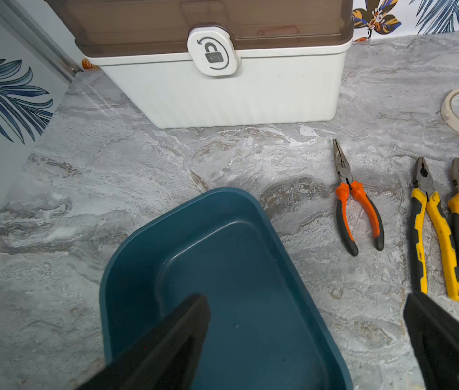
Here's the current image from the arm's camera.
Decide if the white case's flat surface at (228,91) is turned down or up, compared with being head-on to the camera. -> down
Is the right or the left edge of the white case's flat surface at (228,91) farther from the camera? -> the left edge
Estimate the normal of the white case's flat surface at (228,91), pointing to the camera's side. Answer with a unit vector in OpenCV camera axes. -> [-0.09, 0.94, -0.34]
